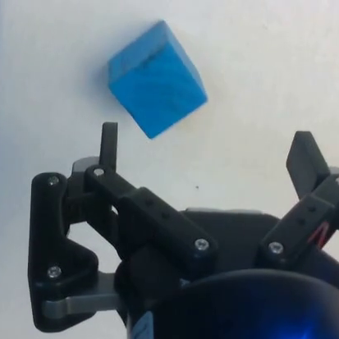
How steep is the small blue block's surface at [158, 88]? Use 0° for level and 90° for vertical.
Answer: 2 deg
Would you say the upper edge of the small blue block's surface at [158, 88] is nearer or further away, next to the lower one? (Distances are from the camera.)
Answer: nearer
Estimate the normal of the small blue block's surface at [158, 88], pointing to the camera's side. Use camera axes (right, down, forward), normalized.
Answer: x=0.03, y=0.49, z=-0.87
